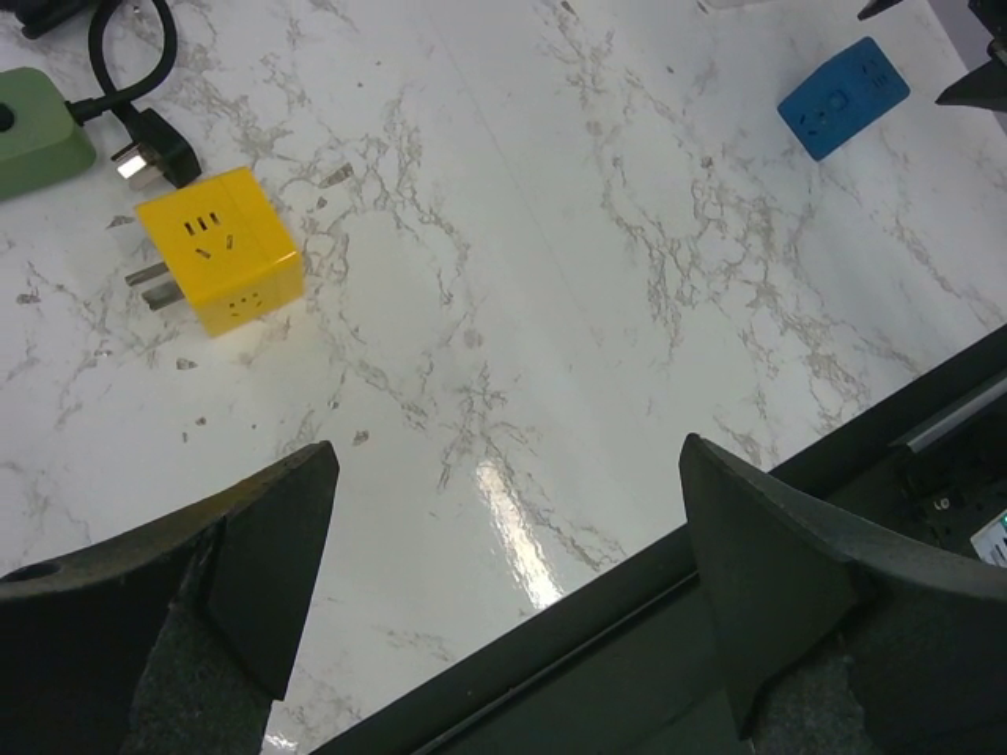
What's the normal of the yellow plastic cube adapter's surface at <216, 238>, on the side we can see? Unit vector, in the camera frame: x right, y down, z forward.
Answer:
(0.27, -0.22, -0.94)
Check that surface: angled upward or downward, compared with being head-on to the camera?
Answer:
upward
